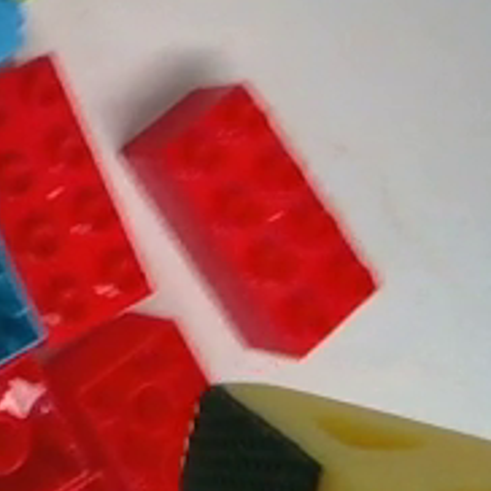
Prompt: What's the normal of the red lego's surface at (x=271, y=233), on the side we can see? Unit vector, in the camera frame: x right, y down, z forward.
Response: (0.59, 0.02, -0.81)

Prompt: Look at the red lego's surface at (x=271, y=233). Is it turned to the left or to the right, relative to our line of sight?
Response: to the right

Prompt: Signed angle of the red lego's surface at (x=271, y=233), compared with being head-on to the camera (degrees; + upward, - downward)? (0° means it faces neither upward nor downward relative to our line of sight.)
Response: 0

